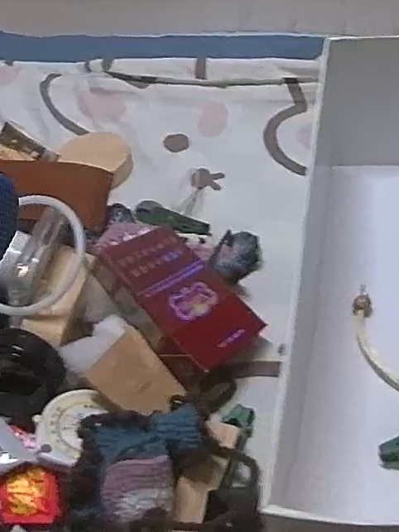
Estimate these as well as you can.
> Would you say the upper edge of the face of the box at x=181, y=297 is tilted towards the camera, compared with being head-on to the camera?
No
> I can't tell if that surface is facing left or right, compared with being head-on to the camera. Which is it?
Right
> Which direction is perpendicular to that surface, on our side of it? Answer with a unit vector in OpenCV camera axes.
(0.39, -0.57, -0.72)
